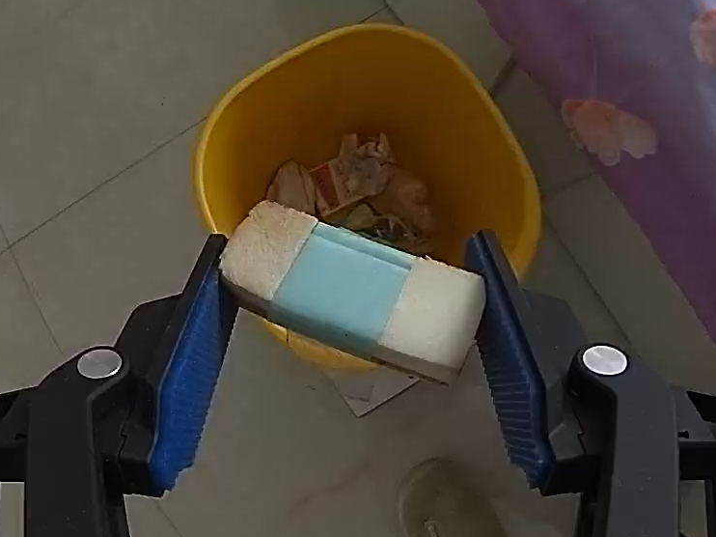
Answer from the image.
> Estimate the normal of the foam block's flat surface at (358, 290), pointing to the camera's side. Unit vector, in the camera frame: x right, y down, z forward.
x=0.02, y=-0.42, z=-0.91
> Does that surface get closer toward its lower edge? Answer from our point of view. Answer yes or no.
Yes.
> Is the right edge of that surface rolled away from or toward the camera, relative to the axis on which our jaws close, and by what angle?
0 deg.
